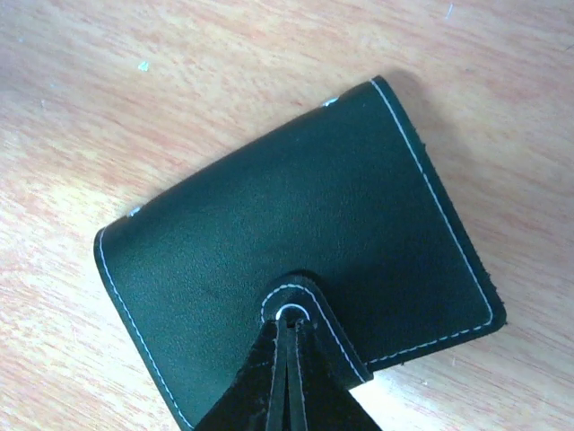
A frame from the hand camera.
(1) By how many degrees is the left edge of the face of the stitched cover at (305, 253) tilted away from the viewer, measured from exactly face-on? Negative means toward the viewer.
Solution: 8
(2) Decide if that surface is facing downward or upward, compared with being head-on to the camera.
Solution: Down.
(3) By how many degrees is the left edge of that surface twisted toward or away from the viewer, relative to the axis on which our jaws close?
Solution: Away by 10 degrees.
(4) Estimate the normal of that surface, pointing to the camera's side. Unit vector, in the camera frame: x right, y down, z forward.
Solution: x=-0.18, y=0.08, z=-0.98
